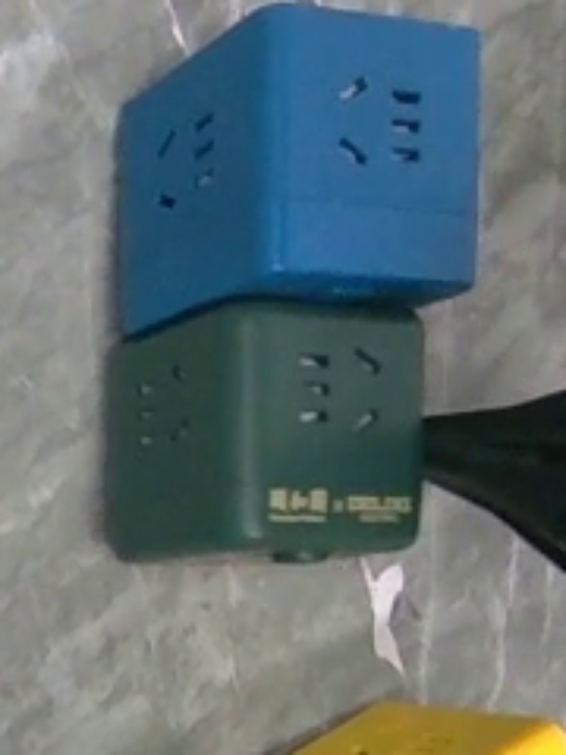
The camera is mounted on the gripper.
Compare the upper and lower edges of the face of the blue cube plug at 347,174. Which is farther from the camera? upper
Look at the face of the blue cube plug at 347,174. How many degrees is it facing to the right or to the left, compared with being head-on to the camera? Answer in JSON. {"direction": "right", "degrees": 40}
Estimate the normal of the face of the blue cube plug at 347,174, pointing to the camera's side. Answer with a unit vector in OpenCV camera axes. x=0.61, y=-0.11, z=-0.78
